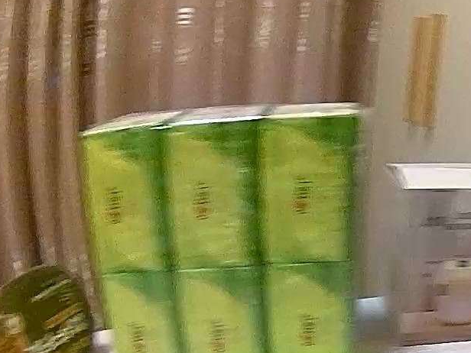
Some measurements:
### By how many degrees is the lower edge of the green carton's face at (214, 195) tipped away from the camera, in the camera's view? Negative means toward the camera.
15

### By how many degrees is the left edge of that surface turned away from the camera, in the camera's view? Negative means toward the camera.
10

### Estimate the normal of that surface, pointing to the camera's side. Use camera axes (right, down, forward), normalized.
[-0.14, 0.23, -0.96]

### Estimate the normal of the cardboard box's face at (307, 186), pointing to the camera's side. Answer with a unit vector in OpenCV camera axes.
[-0.14, 0.21, -0.97]

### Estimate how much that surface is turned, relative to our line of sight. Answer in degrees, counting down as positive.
14

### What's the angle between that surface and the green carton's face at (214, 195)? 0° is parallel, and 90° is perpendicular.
1 deg.

